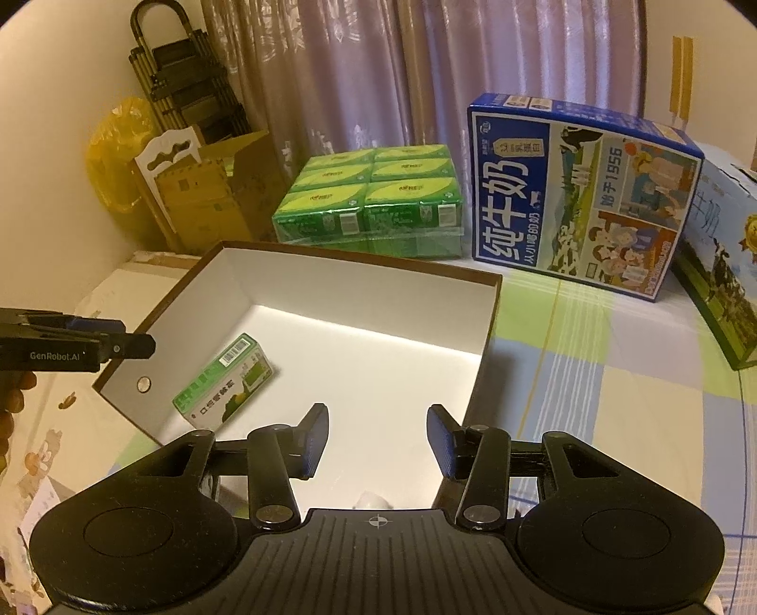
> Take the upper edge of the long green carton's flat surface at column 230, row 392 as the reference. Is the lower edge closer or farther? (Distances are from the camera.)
farther
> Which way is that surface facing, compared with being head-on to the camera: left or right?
right
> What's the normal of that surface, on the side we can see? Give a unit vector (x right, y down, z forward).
x=0.79, y=0.34, z=-0.52
